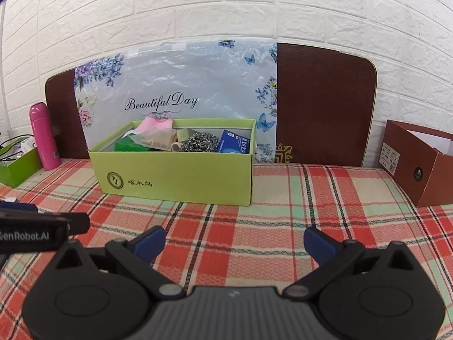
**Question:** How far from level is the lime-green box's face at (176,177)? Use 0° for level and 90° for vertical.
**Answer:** 90°

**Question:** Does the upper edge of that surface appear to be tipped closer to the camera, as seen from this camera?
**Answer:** Yes

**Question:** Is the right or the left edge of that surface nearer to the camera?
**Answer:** The right edge

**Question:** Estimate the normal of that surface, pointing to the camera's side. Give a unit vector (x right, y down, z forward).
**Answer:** x=-0.15, y=0.53, z=-0.84

